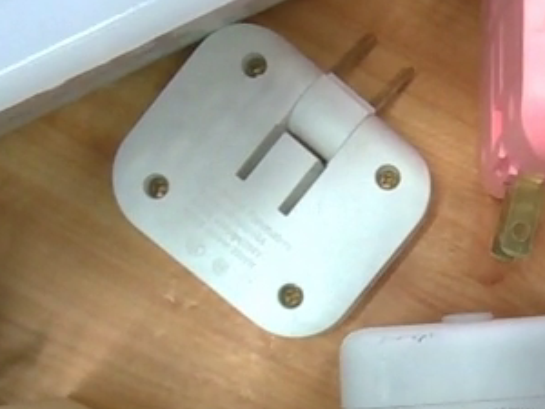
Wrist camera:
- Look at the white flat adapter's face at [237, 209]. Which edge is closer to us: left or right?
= the right edge
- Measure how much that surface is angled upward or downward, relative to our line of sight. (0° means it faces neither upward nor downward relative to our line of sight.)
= 9° upward
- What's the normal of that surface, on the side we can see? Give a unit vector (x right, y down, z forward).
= [-0.15, -0.16, -0.97]
